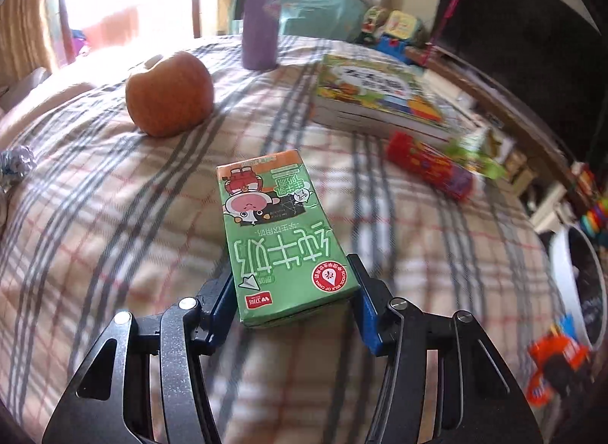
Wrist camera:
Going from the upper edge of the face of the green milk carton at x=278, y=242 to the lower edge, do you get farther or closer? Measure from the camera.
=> Closer
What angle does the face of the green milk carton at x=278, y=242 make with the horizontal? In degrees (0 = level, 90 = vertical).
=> 5 deg
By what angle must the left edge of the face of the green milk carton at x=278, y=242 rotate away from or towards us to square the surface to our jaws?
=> 0 deg
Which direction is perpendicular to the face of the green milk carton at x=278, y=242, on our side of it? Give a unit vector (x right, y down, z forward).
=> [0.05, -0.53, -0.85]
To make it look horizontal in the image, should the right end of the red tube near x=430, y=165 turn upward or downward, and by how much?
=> Turn it up by 31 deg
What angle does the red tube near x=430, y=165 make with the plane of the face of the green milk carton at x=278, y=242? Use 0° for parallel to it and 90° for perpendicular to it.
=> 0 deg
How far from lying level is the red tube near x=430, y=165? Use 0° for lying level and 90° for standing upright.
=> 2 deg
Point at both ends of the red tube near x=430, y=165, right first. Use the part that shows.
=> x=470, y=191 and x=388, y=142
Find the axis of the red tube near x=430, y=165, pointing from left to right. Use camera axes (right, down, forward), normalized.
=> [0.79, 0.54, -0.29]
